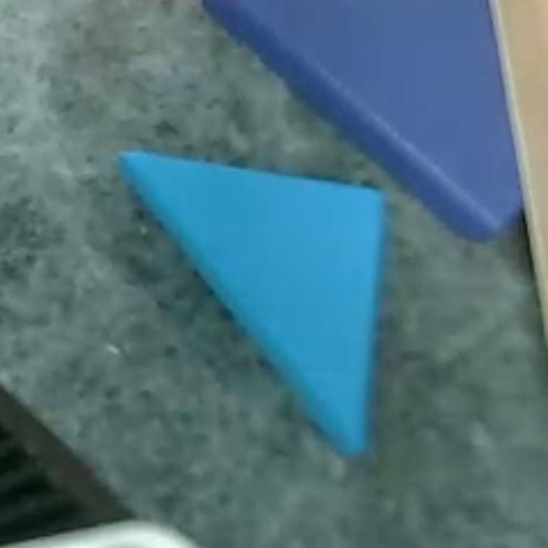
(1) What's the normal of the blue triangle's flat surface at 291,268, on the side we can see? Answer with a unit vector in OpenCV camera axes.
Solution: x=0.21, y=-0.11, z=-0.97
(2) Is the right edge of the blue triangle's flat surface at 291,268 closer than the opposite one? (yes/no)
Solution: No
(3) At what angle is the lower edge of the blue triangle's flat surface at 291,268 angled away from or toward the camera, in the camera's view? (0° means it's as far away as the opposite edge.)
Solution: Toward by 7 degrees
